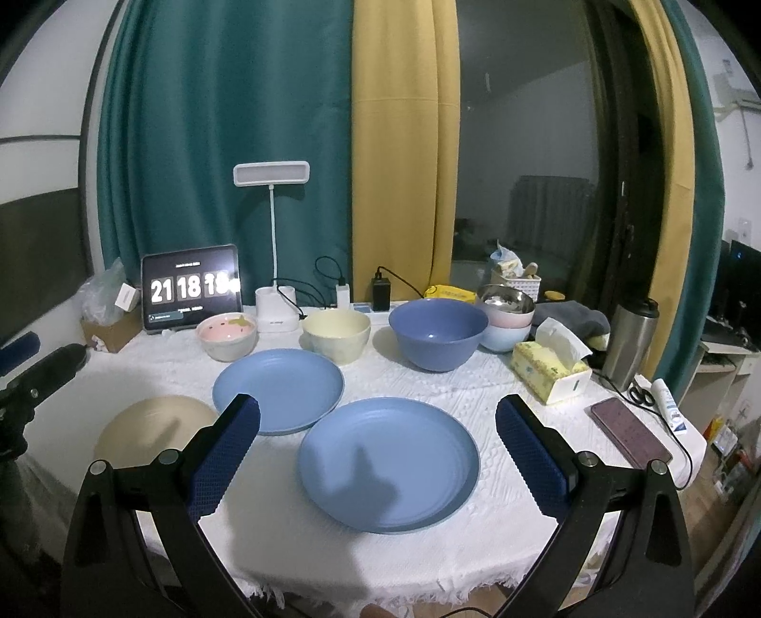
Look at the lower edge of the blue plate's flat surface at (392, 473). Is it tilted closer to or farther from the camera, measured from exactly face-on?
closer to the camera

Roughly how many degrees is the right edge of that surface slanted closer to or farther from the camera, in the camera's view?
farther from the camera by 3°

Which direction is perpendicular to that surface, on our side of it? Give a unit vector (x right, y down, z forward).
[0.01, -0.91, -0.42]

